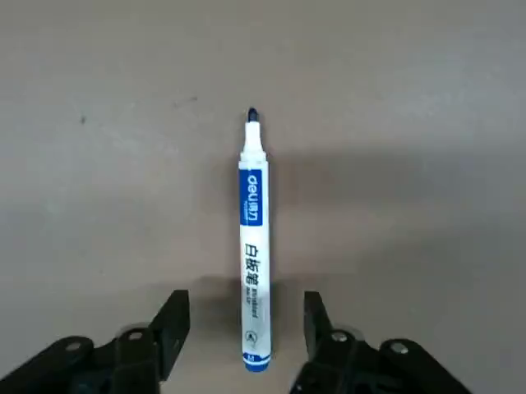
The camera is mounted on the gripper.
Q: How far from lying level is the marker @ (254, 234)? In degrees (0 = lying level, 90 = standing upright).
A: 0°
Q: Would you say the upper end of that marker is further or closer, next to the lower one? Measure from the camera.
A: closer
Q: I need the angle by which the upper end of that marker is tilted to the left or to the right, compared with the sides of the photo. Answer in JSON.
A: {"direction": "left", "degrees": 1}
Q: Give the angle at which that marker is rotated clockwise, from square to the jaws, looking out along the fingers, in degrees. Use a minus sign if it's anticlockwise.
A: 0
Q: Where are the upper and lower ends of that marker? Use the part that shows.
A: (252, 107) and (256, 371)
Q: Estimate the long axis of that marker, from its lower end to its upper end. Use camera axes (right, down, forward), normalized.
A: [-0.01, -1.00, -0.09]
